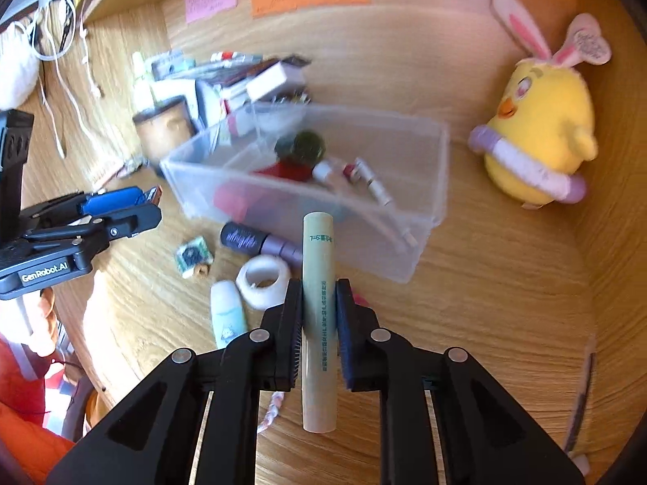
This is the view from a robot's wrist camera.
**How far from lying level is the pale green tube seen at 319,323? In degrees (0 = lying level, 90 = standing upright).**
23°

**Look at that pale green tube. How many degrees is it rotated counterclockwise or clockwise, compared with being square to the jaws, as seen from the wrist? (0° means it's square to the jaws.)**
CCW by 1°

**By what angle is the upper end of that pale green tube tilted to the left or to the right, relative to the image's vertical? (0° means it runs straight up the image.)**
left by 1°

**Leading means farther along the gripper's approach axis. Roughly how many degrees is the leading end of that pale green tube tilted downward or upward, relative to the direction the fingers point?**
up by 53°

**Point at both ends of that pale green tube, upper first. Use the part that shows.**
317,212 and 320,432

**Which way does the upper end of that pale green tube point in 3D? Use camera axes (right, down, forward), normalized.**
(-0.02, -0.95, 0.32)

